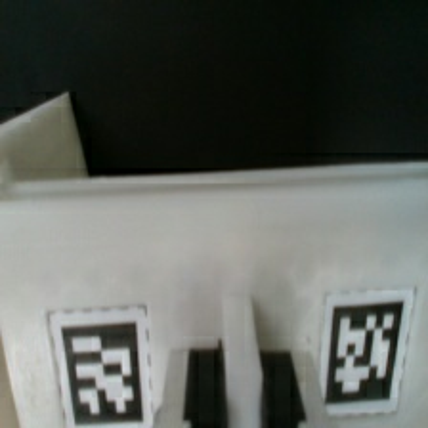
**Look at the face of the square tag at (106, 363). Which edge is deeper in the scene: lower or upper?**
the lower edge

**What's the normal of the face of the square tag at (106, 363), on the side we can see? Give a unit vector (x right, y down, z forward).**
x=0.04, y=0.36, z=-0.93

